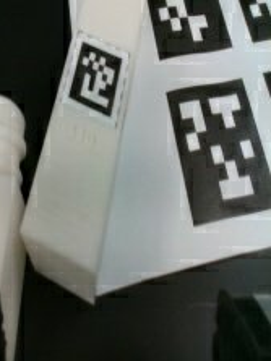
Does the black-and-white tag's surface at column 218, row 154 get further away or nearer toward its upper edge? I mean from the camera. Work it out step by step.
Normal (right, down, forward): [0.16, -0.46, -0.87]
Result: Further away.

